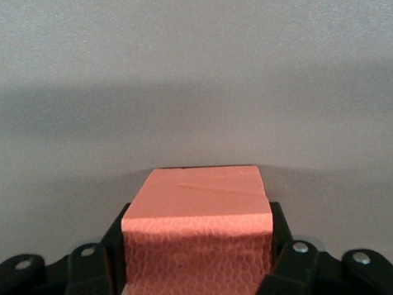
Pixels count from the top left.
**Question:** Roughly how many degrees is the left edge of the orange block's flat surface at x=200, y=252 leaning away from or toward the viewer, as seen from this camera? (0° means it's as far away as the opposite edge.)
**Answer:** Away by 3 degrees

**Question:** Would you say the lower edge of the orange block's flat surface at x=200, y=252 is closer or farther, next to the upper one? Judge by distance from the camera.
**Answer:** Farther

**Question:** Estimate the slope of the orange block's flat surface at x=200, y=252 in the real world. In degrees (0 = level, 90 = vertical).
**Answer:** 8 degrees

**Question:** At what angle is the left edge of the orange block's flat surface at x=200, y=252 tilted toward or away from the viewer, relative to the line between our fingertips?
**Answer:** 0 degrees

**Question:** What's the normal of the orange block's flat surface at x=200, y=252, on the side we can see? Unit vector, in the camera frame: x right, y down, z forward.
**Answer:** x=-0.07, y=0.17, z=-0.98

